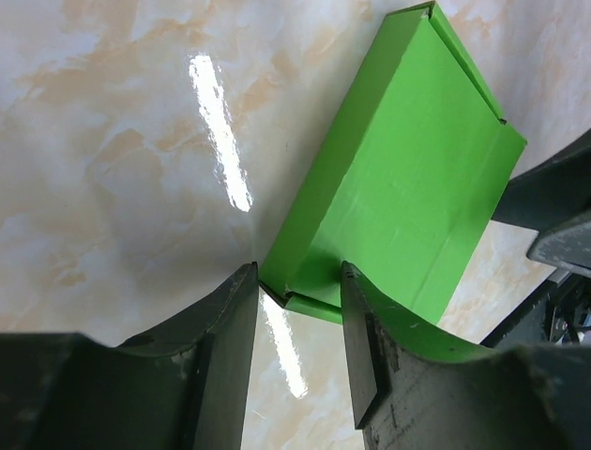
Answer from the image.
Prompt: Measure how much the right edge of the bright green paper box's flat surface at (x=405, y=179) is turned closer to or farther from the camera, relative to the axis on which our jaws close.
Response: 33 degrees farther from the camera

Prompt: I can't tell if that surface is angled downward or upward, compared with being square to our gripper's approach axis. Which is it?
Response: upward

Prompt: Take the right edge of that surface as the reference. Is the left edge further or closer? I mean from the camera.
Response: closer

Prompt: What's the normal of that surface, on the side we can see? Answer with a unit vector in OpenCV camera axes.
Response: [0.52, 0.25, -0.81]

